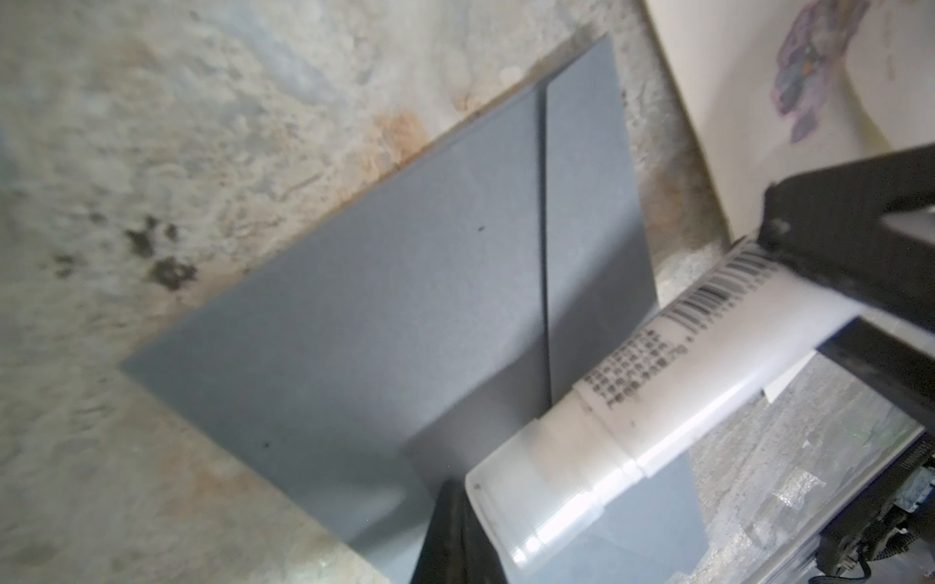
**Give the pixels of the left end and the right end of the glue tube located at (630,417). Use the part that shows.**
(492,543) and (798,266)

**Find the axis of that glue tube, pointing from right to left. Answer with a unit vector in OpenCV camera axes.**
(-0.70, 0.71, 0.08)

